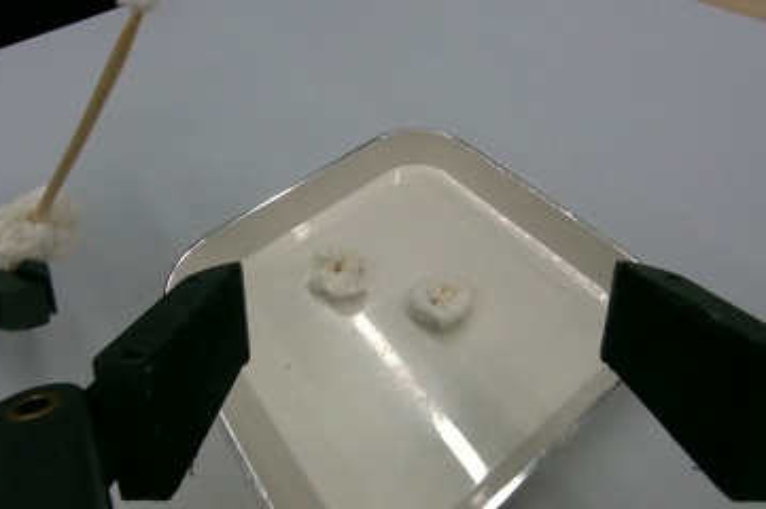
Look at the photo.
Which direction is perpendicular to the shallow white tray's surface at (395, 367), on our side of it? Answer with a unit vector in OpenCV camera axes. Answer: [-0.11, -0.61, -0.78]
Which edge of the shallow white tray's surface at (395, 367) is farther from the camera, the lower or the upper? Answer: Upper
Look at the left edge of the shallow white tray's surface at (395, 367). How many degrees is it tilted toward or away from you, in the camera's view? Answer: 6 degrees away
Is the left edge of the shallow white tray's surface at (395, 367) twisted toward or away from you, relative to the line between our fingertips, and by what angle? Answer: 7 degrees away
